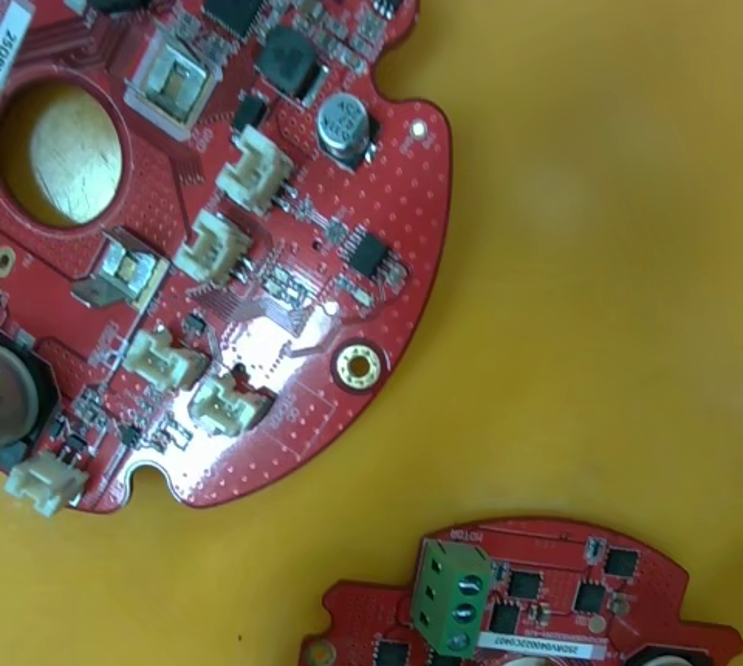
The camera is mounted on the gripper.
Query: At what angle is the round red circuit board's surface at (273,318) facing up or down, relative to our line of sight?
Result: 1° down
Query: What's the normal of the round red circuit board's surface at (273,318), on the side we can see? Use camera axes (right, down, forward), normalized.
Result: (-0.06, 0.04, -1.00)
